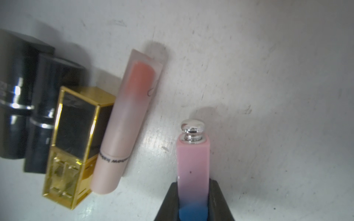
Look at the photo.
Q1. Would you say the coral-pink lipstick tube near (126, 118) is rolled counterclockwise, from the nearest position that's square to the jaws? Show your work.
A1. Ends: upper (147, 56); lower (100, 193)
Axis, lower to upper (right, down, forward): [0.41, -0.89, -0.19]
Fingers: [0.06, -0.42, 0.91]
Result: nope

